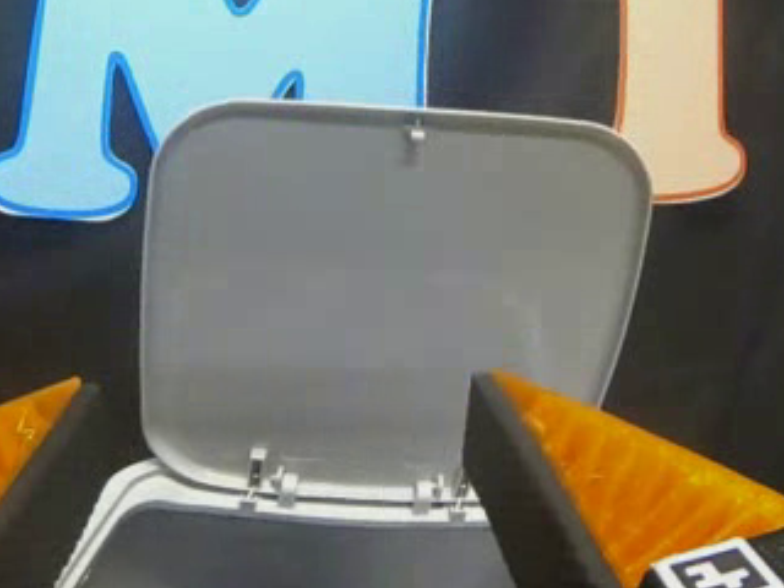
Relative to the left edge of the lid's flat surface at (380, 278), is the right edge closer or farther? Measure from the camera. farther
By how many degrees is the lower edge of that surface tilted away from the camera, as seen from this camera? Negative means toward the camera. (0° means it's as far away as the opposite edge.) 24
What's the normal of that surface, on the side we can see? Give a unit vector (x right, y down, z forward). [0.16, 0.43, -0.89]
